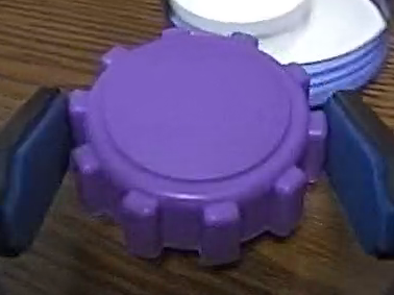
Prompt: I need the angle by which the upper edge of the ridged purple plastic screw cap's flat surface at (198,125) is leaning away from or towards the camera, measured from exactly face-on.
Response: away by 38 degrees

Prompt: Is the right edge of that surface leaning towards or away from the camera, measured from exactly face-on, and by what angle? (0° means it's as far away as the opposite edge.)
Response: away by 1 degree

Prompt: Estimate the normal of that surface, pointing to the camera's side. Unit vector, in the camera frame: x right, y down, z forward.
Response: [0.02, -0.59, -0.81]

